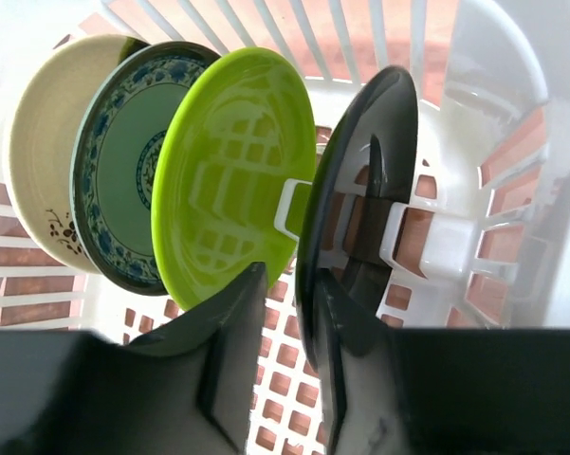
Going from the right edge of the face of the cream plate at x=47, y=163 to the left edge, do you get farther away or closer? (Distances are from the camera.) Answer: closer
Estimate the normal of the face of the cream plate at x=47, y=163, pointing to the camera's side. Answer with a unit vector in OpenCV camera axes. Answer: [0.96, 0.17, -0.23]
